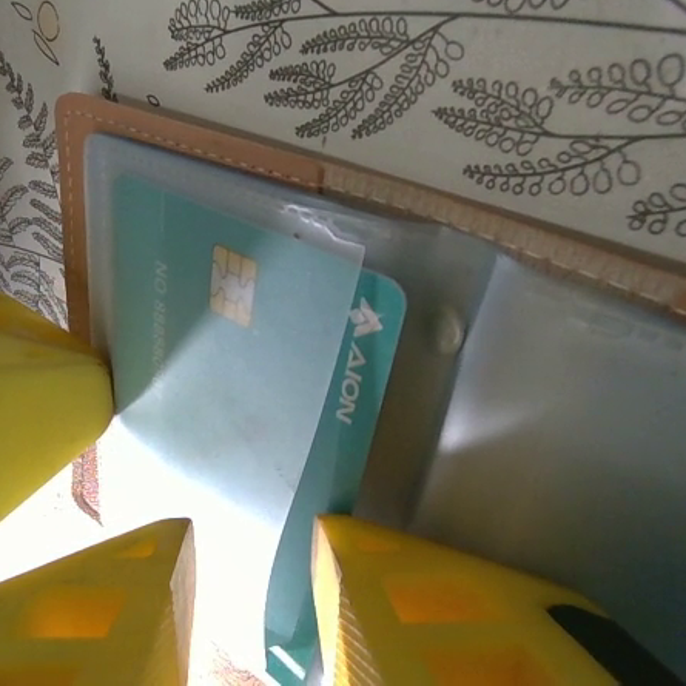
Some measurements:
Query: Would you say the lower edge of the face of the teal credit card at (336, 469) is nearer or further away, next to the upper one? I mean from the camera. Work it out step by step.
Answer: Normal (right, down, forward): (-0.50, 0.34, -0.80)
Result: further away
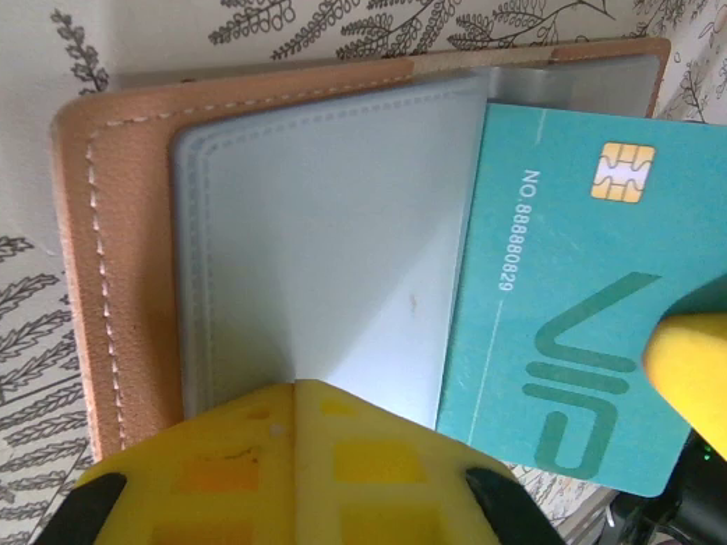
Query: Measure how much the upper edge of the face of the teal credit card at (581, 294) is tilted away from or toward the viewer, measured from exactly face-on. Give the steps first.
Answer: Normal (right, down, forward): (-0.17, 0.43, -0.89)
Result: 27° toward
